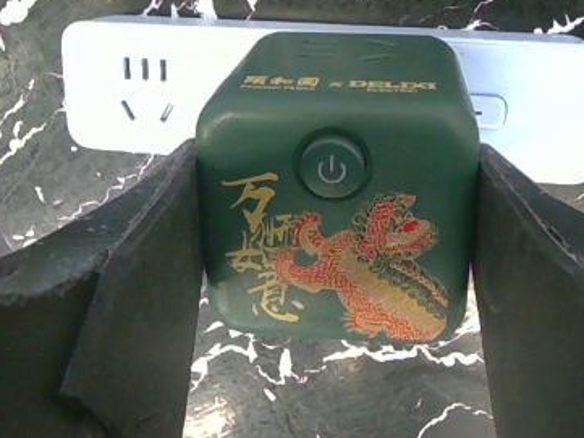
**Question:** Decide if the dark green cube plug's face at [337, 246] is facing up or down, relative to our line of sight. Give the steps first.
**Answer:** Normal (right, down, forward): [-0.14, 0.44, -0.89]
Result: down

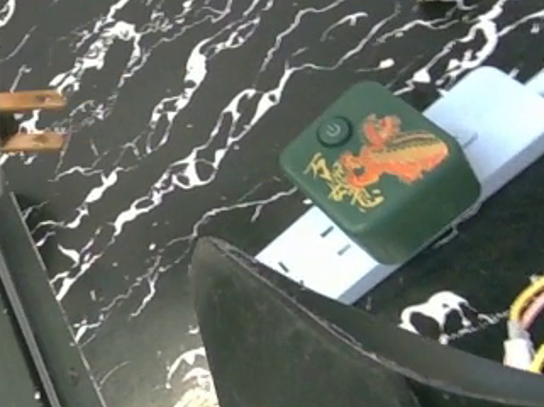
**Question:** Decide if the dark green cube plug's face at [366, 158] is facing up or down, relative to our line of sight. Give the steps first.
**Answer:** Normal (right, down, forward): [-0.36, -0.30, -0.88]
Result: up

